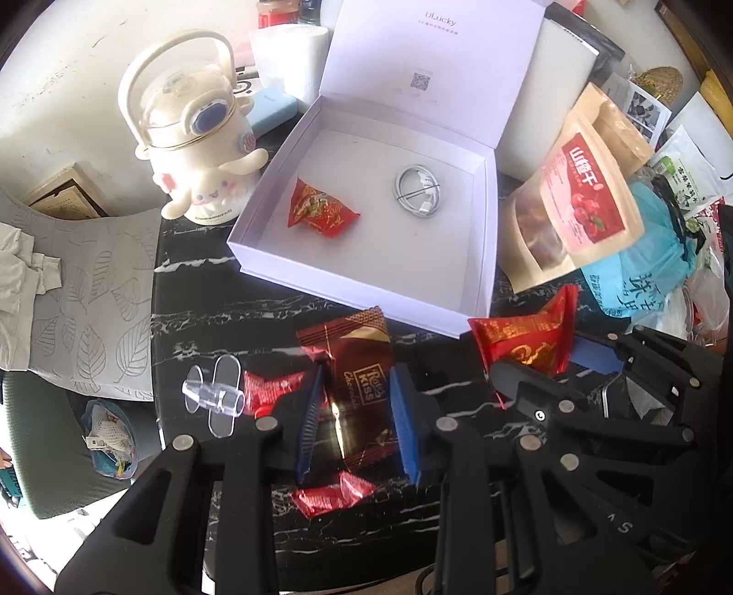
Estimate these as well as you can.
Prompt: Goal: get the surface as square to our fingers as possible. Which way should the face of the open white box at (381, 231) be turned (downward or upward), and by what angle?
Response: turn it 32° down

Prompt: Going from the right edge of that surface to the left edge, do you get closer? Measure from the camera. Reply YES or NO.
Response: YES

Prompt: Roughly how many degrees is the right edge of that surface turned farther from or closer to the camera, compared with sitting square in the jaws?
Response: 6° farther

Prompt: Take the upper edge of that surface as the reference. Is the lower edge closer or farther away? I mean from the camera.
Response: closer

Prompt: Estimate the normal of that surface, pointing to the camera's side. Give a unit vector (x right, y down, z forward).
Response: (0.14, -0.27, -0.95)

